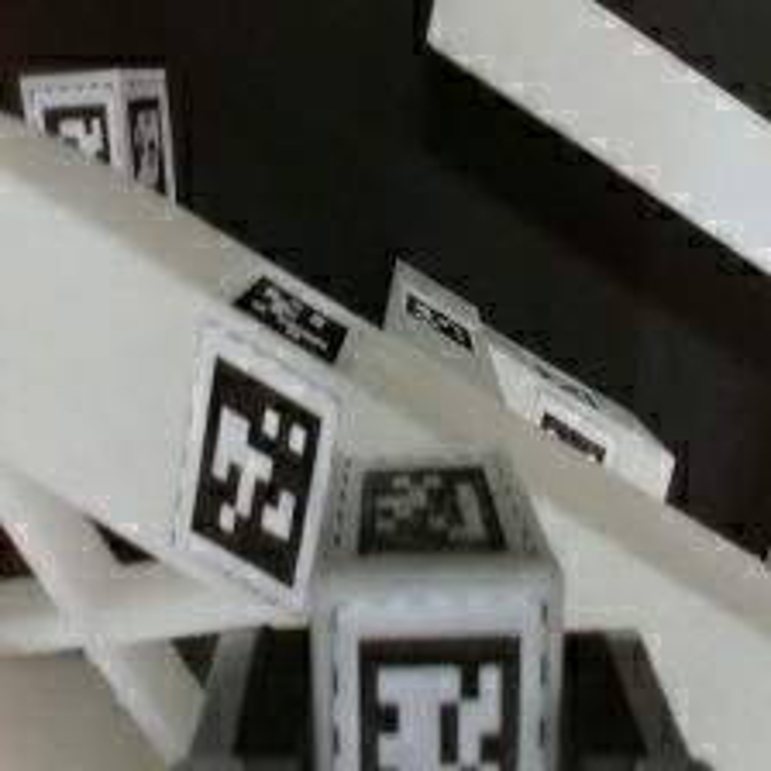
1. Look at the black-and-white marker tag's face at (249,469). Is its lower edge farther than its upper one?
yes
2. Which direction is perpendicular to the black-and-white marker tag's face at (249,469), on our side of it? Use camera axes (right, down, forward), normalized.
(-0.05, 0.26, -0.97)
